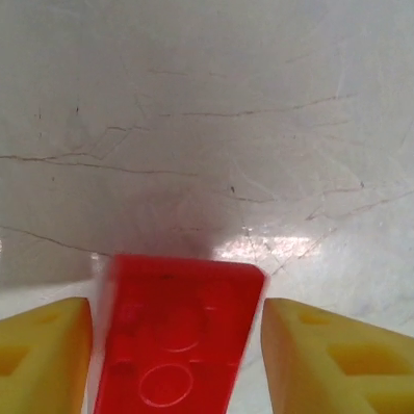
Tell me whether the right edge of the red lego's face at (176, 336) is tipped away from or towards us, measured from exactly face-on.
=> away
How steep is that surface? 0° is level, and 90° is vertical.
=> 6 degrees
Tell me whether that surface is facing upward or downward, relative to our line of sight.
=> down
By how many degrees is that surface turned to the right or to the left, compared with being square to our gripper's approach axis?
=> right by 12 degrees
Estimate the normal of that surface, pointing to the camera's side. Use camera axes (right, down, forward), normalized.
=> x=0.27, y=0.31, z=-0.91
